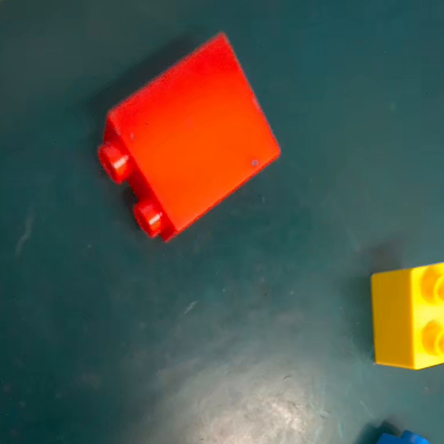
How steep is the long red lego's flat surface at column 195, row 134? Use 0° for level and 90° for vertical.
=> 1°
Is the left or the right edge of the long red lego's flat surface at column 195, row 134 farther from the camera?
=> The right edge
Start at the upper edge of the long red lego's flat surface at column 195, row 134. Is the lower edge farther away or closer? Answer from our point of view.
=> Closer
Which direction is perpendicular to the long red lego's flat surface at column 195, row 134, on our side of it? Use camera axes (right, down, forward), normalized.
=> (0.36, -0.14, -0.92)
